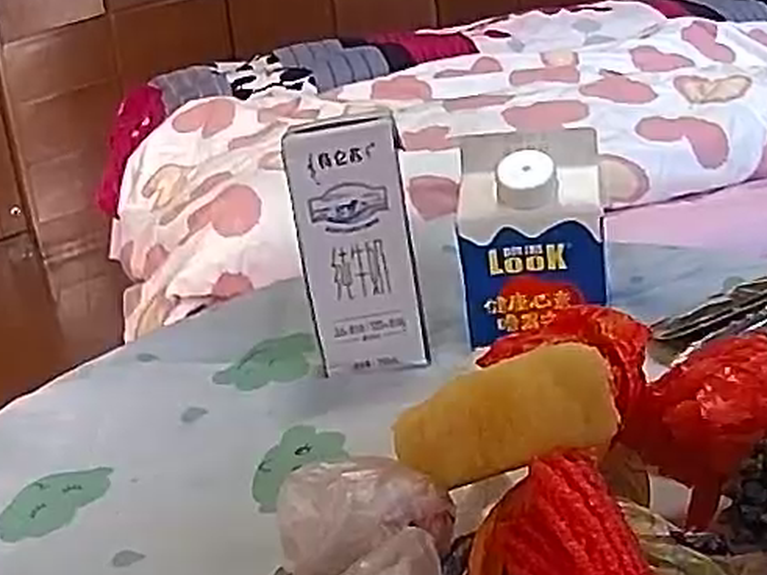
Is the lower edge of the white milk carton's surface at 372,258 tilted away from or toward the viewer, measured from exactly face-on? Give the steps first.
Normal (right, down, forward): x=-0.01, y=0.32, z=-0.95
Result: Away.
